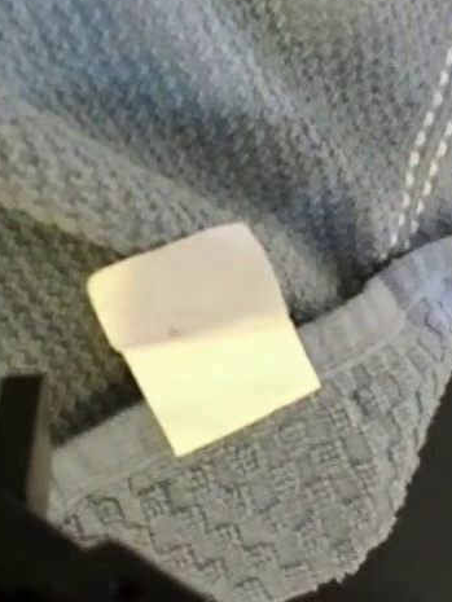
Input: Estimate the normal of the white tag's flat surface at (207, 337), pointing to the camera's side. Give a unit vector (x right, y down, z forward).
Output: [0.46, 0.07, -0.88]
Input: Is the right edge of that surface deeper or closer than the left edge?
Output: Deeper
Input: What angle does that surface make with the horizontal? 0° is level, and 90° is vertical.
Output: 21 degrees
